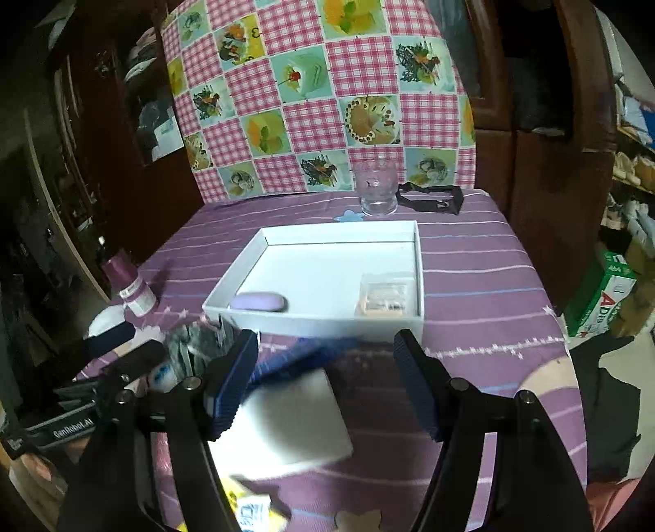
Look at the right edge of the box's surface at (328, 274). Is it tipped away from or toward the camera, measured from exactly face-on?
Toward.
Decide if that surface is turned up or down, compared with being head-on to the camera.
Up.
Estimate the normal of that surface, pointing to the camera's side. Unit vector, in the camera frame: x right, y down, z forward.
[-0.21, -0.78, -0.59]
